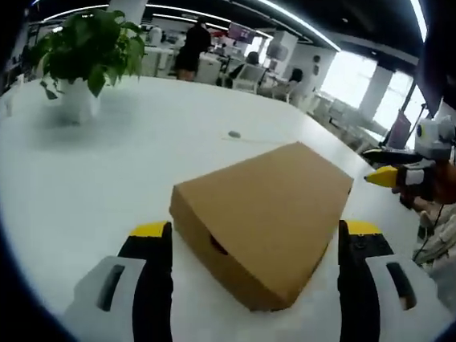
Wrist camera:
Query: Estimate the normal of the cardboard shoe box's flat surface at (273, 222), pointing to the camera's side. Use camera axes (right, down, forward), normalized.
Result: [0.25, -0.73, -0.63]
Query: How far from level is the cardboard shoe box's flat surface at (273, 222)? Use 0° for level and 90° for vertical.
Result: 1 degree
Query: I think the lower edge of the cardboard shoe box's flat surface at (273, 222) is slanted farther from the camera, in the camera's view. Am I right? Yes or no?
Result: No
